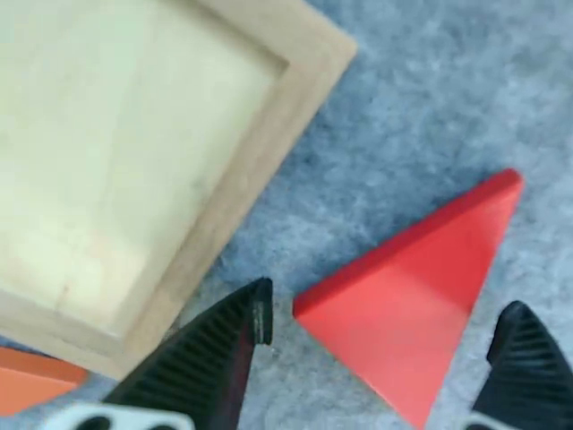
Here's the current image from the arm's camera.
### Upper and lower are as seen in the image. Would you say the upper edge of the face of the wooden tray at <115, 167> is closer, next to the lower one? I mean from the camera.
Yes

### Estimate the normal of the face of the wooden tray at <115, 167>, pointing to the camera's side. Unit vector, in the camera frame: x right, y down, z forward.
[-0.06, 0.49, -0.87]

